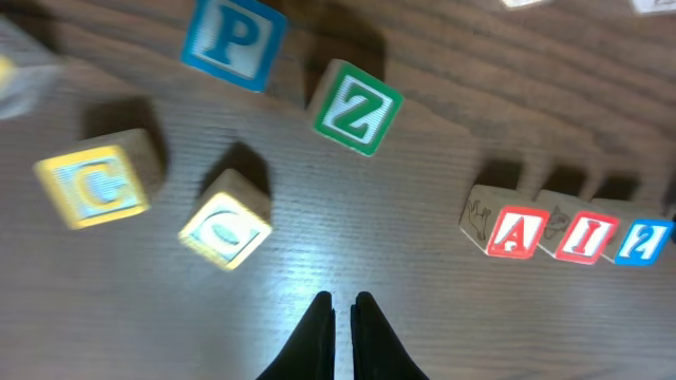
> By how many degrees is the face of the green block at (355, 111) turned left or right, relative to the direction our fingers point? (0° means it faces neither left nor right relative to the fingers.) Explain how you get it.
Normal (right, down, forward): (0.16, 0.37, -0.91)
Fingers: (0.01, -0.44, 0.90)
Result: right by 9°
